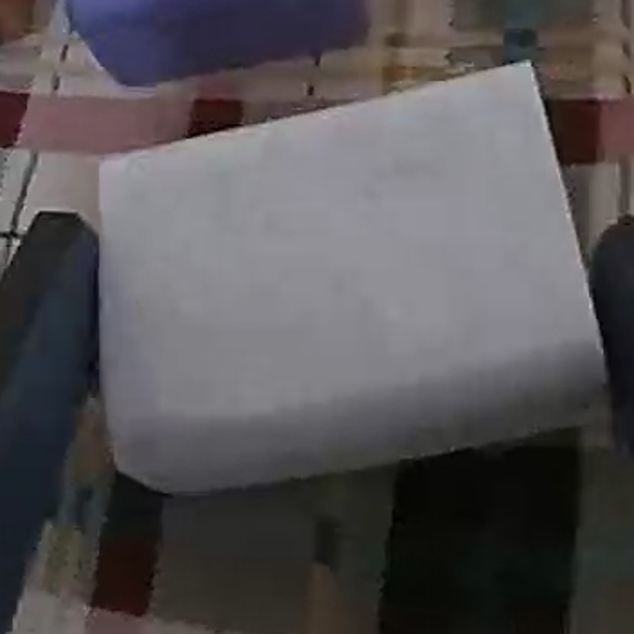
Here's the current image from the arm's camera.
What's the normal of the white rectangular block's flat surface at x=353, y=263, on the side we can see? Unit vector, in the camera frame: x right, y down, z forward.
(-0.20, -0.29, -0.94)

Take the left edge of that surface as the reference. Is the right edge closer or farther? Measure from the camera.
Closer.

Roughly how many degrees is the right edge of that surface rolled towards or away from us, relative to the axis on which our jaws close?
Towards us by 11°.

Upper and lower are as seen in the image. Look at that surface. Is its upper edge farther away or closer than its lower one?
Farther away.

